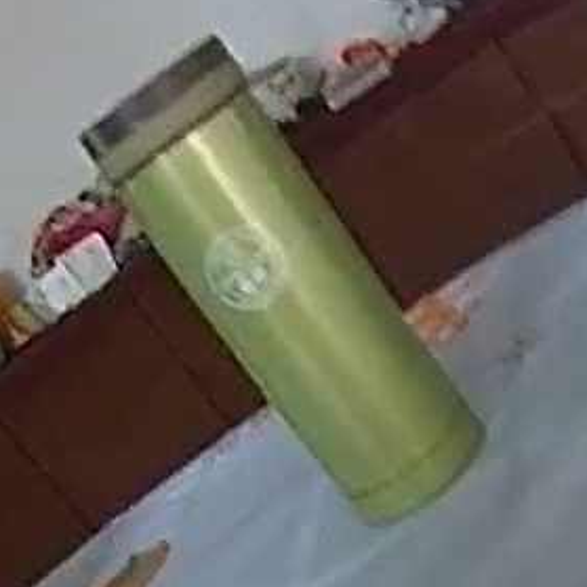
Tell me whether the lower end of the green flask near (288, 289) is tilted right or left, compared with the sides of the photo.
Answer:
Right.
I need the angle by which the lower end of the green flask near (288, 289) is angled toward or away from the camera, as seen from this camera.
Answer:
Away by 10 degrees.
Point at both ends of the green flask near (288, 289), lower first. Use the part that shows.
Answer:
(439, 493) and (145, 83)
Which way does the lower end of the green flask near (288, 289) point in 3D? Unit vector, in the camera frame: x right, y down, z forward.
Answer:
[0.59, 0.79, 0.18]
